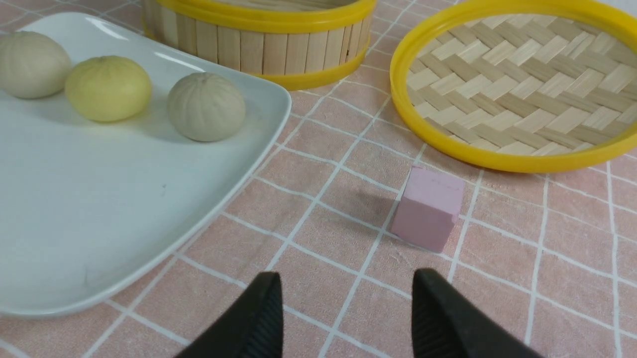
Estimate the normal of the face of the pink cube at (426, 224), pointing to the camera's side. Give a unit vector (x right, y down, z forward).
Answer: (-0.39, 0.56, -0.73)
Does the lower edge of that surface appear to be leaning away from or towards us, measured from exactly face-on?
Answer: Away
